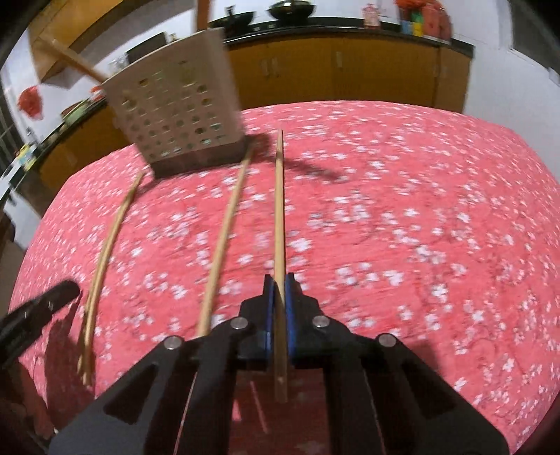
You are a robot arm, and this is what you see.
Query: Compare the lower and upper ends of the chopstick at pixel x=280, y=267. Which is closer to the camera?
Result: The lower end.
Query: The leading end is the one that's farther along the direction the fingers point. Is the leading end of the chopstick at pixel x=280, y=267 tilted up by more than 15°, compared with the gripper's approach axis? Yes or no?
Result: Yes.
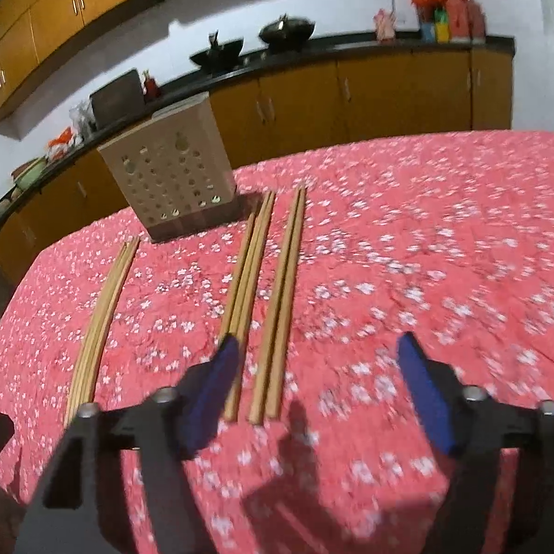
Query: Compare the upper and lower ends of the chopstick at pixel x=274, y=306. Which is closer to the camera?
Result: The lower end.
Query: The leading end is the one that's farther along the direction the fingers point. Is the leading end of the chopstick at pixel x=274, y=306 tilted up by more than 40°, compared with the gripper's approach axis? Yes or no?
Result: No.
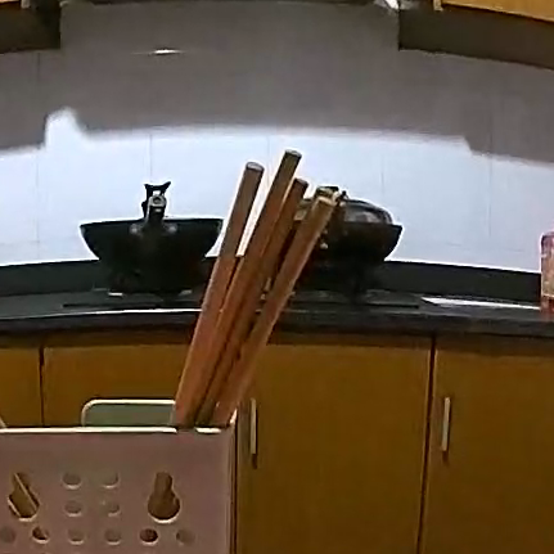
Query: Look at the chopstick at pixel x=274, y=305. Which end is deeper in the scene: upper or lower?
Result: The lower end.
